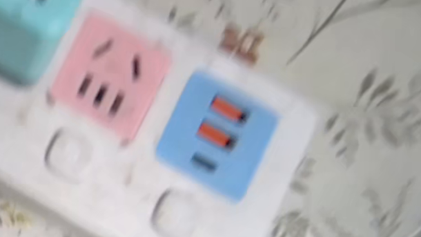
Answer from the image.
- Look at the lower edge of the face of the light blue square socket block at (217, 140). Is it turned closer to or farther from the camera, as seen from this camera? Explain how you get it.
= Normal (right, down, forward): (0.49, -0.24, -0.84)
Result: closer
